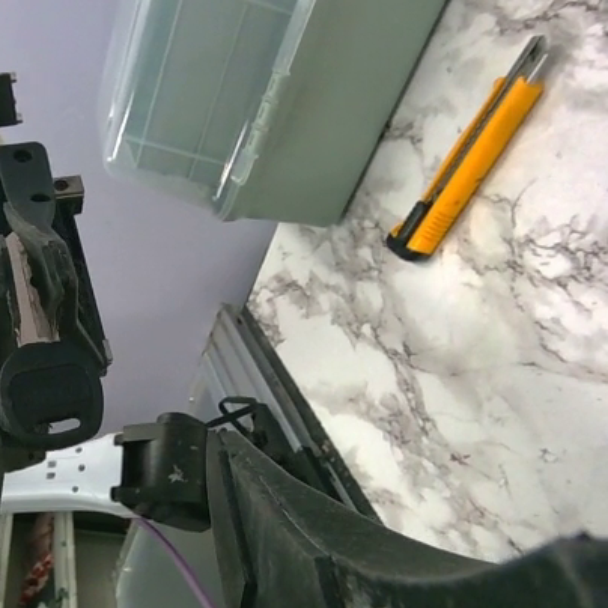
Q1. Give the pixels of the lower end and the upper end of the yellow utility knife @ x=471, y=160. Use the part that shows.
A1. x=404, y=259 and x=553, y=40

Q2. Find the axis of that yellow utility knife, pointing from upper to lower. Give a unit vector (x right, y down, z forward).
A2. (-0.45, 0.80, 0.40)

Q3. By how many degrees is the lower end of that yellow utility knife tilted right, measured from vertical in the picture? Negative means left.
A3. -34

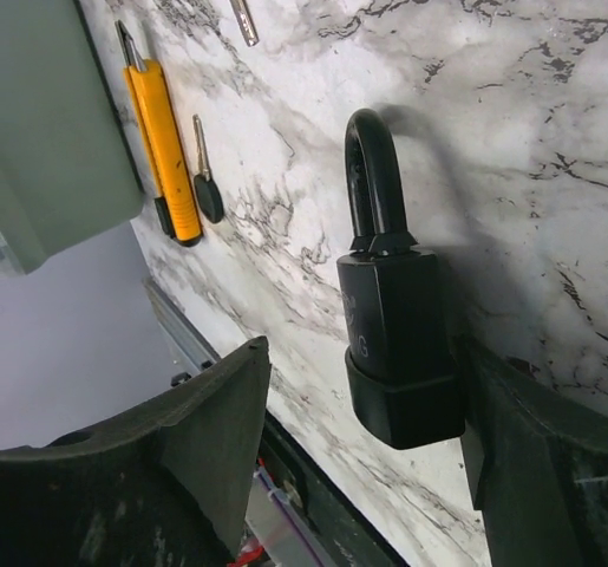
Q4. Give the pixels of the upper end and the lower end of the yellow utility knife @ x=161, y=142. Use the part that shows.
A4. x=131, y=21 and x=187, y=246

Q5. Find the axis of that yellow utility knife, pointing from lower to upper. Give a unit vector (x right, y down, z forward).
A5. (-0.06, -0.78, -0.62)

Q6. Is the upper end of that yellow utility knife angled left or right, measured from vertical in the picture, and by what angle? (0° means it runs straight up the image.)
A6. left by 14°

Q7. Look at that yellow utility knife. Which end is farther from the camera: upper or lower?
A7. lower

